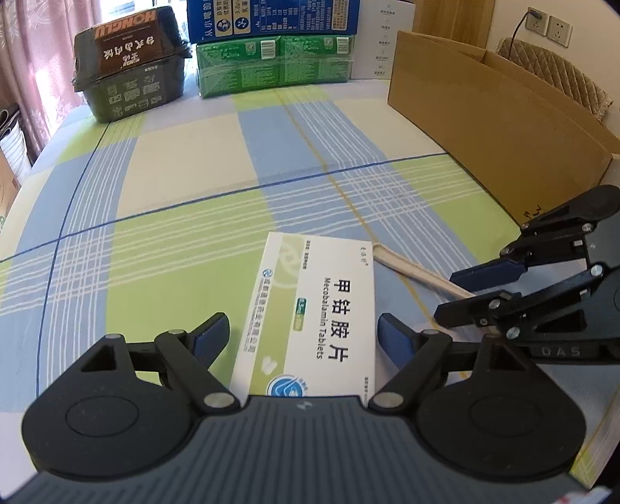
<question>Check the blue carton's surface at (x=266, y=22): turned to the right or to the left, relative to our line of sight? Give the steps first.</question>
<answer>Normal (right, down, forward): (0.34, 0.74, -0.58)
Result: Right.</answer>
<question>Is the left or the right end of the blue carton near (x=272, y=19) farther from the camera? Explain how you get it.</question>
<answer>Ends: left (x=187, y=26); right (x=358, y=25)
Axis, right to left (right, down, forward): (-0.93, 0.21, -0.29)
Result: Right.</answer>
